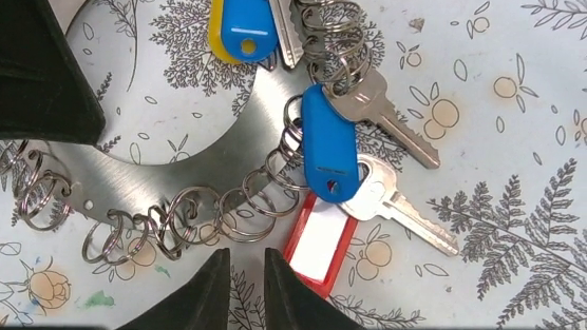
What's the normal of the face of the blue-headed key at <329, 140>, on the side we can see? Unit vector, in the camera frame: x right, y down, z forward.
[0.13, -0.34, -0.93]
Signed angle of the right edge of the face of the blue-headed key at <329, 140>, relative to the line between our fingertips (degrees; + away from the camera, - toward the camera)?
2
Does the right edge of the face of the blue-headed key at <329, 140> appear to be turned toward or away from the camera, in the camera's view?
away from the camera
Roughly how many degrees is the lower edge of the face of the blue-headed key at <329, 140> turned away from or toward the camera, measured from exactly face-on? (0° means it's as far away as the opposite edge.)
toward the camera by 24 deg
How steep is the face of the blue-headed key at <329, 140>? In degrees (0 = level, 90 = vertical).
14 deg
